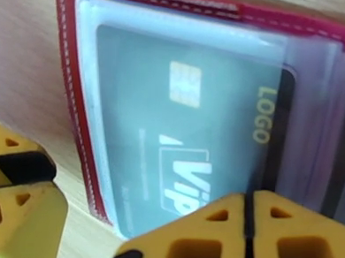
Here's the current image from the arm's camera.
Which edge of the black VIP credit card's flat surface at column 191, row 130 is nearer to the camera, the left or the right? right
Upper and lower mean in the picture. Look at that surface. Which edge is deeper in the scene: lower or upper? lower
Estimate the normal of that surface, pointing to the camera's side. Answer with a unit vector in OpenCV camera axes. x=-0.50, y=0.48, z=-0.72
